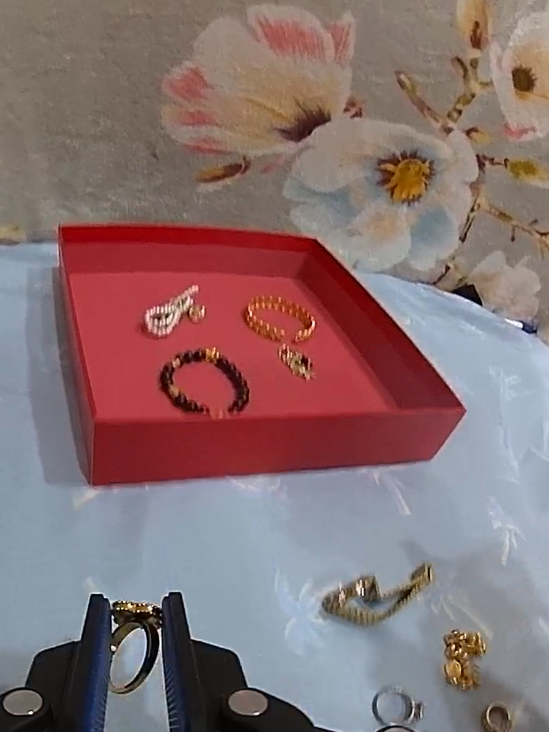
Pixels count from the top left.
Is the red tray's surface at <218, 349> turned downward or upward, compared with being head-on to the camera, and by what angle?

54 degrees upward

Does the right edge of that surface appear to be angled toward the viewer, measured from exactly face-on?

Nope

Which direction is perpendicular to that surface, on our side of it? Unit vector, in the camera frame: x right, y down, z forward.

[0.29, -0.77, -0.57]

